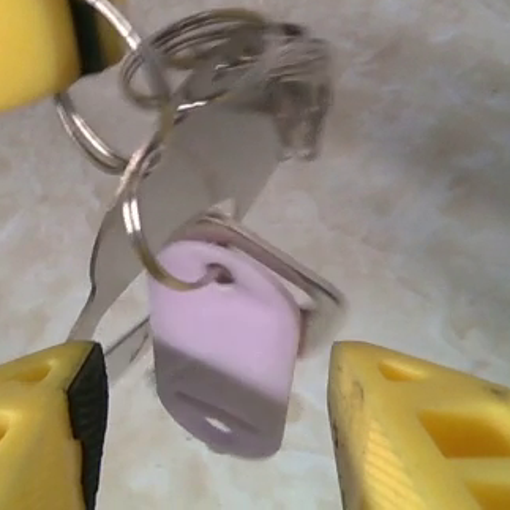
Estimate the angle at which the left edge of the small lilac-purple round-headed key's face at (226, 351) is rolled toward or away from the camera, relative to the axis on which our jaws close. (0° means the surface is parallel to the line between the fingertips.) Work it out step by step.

Normal (right, down, forward): (-0.40, 0.12, -0.91)
Line between the fingertips: (1.00, -0.01, 0.07)
Result: 28 deg away from the camera

